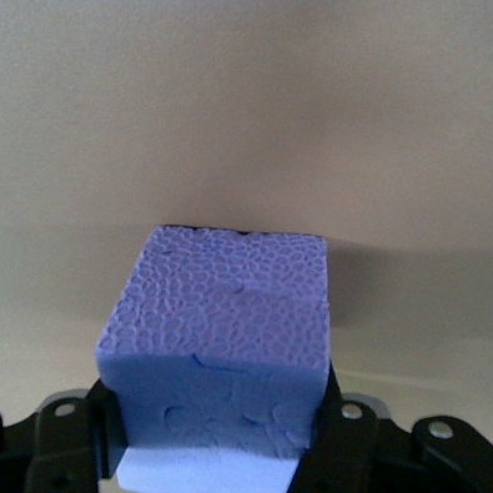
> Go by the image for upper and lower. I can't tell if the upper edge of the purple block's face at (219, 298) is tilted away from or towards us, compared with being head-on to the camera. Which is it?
Away from us.
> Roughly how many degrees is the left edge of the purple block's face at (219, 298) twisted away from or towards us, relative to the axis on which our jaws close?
2° towards us.
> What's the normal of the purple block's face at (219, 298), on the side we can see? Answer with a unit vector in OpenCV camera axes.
(0.01, -0.79, -0.61)
